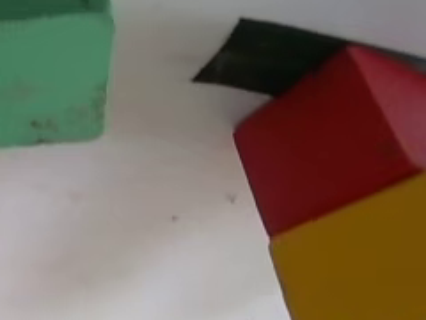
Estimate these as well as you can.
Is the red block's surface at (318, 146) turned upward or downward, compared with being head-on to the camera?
upward
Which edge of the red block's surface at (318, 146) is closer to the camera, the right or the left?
the right edge
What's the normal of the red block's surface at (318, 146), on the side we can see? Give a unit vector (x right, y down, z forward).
[-0.72, -0.24, -0.65]
